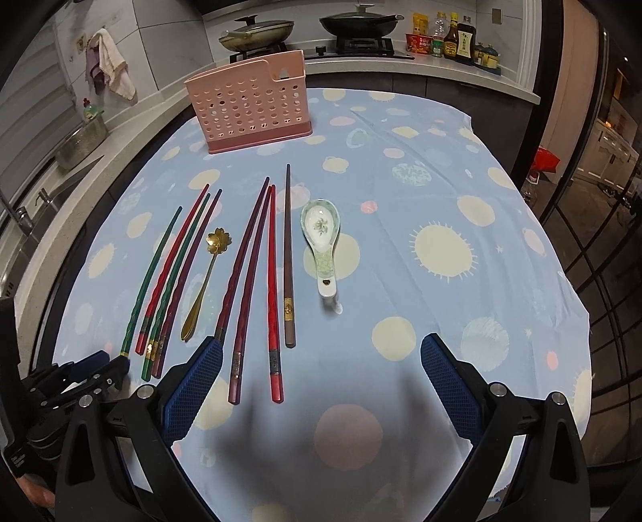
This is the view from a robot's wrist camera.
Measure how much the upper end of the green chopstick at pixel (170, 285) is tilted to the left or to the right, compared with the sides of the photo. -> 19° right
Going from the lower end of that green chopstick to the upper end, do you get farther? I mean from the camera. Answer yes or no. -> yes
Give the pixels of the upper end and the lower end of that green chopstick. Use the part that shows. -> (209, 193) and (144, 381)
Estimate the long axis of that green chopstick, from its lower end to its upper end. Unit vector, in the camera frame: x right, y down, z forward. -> (0.03, -0.81, 0.59)
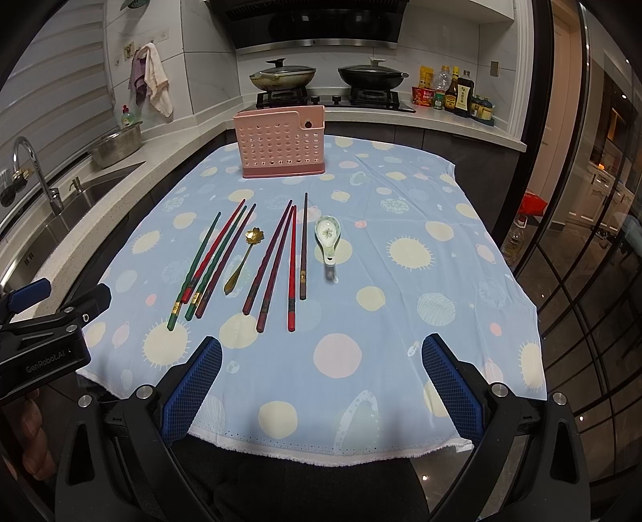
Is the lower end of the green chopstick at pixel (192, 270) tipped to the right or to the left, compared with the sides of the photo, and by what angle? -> 24° left
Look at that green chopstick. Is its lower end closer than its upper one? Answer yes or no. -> yes
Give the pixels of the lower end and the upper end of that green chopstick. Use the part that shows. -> (168, 330) and (220, 212)
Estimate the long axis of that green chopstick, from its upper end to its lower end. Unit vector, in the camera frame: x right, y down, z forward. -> (0.00, 0.70, -0.71)
